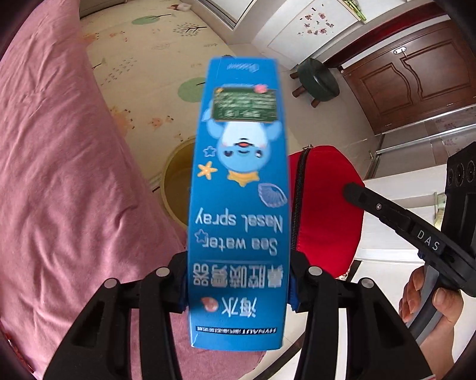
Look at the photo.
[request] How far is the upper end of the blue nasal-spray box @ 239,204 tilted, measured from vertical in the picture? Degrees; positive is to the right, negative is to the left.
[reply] -1
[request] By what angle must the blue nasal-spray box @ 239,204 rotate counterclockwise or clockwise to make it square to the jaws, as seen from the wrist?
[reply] turn it 1 degree clockwise
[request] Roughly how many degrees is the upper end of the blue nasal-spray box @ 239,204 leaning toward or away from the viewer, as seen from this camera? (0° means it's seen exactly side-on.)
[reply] 11 degrees away from the viewer
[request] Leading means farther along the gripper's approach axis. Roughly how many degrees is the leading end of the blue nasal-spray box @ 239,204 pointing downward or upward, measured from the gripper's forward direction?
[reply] 65 degrees upward
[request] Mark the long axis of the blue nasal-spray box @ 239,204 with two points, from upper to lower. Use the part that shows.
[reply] 236,56 and 242,351
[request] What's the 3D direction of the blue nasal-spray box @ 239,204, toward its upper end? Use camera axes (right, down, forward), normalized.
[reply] [-0.02, -0.98, 0.17]
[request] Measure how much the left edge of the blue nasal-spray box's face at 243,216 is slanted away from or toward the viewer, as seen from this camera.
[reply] 1 degree toward the viewer
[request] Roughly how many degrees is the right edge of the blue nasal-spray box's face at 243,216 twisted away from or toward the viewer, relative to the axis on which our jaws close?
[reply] 1 degree toward the viewer
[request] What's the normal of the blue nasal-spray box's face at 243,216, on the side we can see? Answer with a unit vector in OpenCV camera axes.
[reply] [-0.01, -0.17, -0.99]
